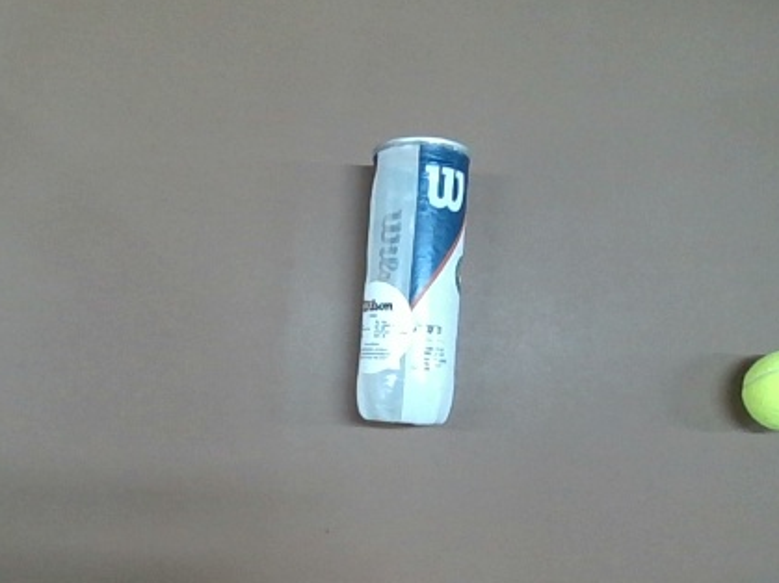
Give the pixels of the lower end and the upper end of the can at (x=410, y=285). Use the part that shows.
(x=400, y=423) and (x=420, y=137)

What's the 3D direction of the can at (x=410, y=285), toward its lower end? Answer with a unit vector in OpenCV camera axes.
x=-0.06, y=0.99, z=-0.14

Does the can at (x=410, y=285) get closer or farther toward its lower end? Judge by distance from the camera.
Closer

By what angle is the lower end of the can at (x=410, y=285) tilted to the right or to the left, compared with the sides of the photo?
Left by 4°

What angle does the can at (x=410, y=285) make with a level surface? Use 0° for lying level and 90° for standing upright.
0°

